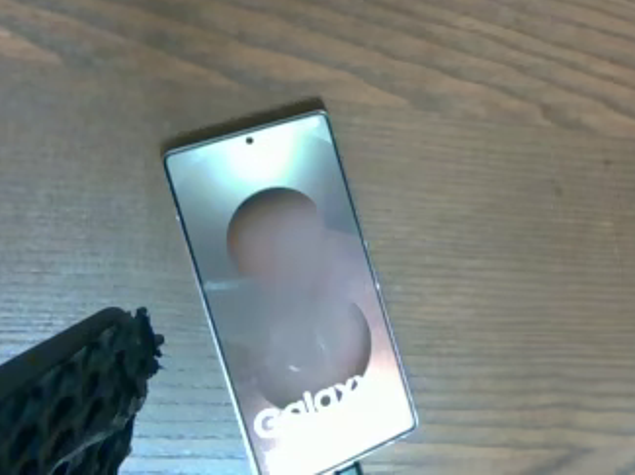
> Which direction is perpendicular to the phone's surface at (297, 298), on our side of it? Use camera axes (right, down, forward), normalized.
x=0.21, y=0.10, z=-0.97
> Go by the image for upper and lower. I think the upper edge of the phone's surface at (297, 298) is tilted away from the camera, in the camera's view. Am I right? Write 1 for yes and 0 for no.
0
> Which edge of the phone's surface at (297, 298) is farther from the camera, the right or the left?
Right
